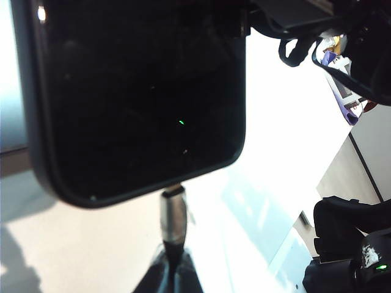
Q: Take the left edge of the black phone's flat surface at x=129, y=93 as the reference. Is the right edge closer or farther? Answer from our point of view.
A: farther
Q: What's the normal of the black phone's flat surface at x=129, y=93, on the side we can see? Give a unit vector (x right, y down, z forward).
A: x=0.72, y=0.08, z=-0.69
